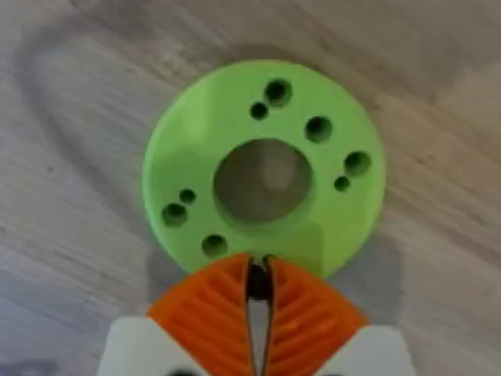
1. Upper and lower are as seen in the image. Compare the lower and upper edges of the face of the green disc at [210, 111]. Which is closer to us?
upper
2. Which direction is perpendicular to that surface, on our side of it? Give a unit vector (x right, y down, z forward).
[0.05, 0.29, -0.96]
